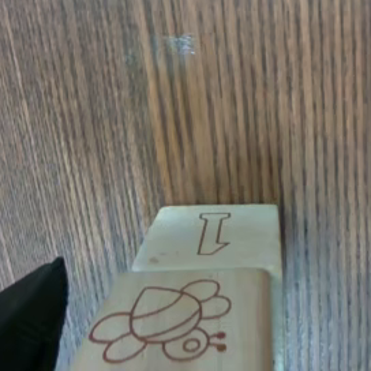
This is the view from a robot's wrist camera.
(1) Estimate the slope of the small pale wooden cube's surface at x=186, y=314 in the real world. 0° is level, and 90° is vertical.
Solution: 89°
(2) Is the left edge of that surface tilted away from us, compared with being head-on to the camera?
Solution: yes
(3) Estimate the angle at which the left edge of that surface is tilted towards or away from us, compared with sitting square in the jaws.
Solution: away from us by 4°
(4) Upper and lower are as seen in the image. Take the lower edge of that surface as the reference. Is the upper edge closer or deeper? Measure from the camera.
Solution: deeper
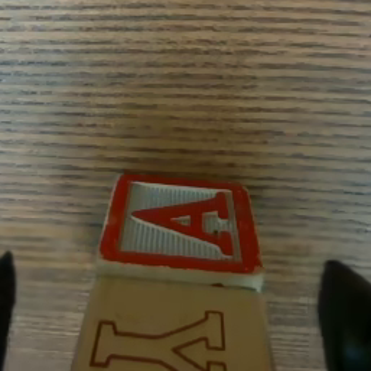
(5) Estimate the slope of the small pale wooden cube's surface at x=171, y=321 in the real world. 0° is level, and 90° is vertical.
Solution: 88°
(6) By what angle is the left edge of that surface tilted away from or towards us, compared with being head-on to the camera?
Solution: towards us by 5°
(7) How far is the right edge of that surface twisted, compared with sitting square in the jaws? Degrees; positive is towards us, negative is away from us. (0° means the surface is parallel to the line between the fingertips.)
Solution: -3
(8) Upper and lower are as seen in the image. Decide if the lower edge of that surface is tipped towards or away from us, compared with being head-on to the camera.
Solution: towards us
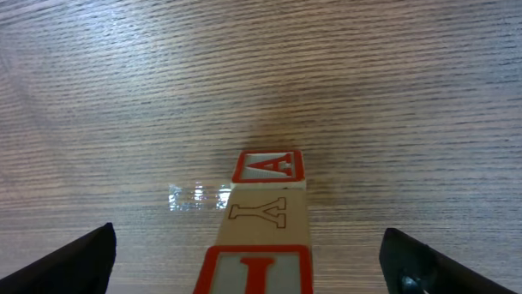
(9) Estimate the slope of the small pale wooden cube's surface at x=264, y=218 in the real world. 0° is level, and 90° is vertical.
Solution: 87°
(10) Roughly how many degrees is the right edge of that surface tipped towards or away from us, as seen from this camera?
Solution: towards us by 5°
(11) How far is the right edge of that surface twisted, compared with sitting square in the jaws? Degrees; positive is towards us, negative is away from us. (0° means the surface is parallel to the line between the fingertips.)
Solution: 6
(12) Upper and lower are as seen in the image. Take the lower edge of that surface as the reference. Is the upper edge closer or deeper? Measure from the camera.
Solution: deeper
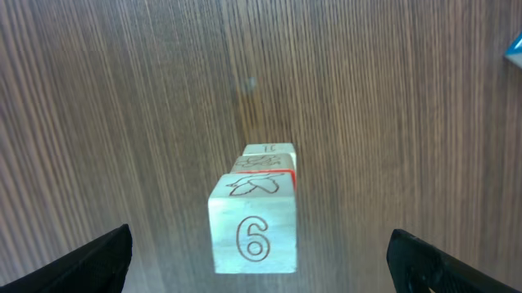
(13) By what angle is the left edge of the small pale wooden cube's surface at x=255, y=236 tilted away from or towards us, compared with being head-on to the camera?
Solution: away from us by 4°
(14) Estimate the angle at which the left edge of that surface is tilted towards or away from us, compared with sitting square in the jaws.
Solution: away from us by 2°
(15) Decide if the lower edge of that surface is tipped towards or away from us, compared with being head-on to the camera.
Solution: away from us
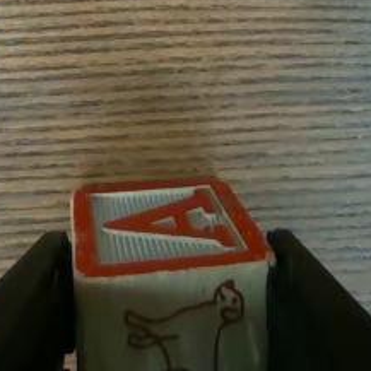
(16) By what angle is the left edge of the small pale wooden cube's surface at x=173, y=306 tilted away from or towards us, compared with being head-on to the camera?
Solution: towards us by 8°
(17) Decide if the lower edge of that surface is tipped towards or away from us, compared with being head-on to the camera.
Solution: away from us
